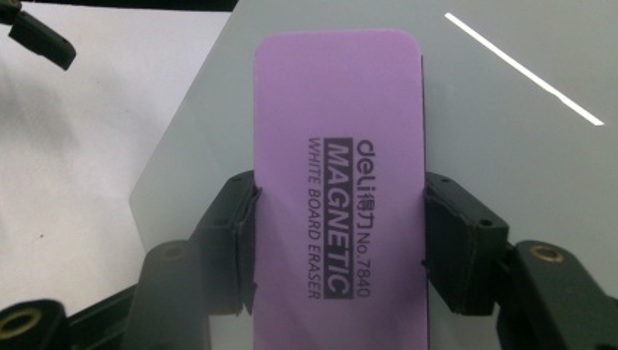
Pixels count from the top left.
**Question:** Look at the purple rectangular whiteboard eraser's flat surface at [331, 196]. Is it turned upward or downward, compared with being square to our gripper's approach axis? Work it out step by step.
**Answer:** Normal (right, down, forward): (-0.10, -0.04, -0.99)
Fingers: (-0.01, -0.31, 0.95)
Result: upward

